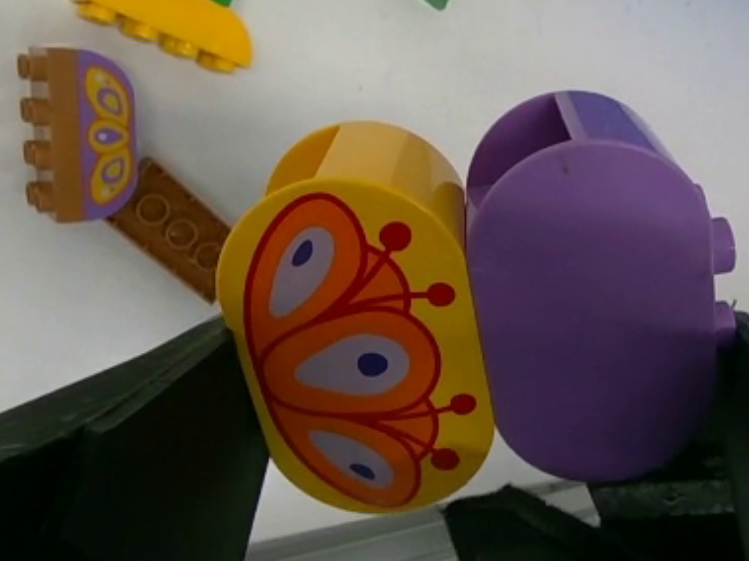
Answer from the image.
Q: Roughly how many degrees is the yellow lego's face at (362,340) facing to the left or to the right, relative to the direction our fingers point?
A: 3° right.
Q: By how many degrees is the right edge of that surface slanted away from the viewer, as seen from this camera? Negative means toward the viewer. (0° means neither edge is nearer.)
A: -10
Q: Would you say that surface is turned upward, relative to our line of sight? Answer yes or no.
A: No.
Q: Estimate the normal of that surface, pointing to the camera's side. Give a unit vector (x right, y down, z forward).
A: (-0.14, 0.42, -0.89)
